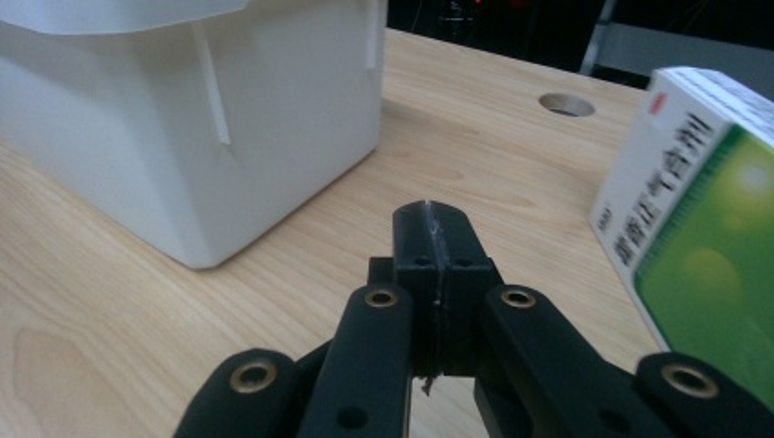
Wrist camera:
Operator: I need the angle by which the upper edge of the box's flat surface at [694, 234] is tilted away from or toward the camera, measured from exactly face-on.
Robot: away from the camera by 3 degrees
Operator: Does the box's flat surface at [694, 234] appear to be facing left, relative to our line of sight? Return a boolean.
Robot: true
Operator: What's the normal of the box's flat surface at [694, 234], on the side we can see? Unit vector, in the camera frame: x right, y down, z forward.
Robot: [-1.00, -0.04, -0.02]
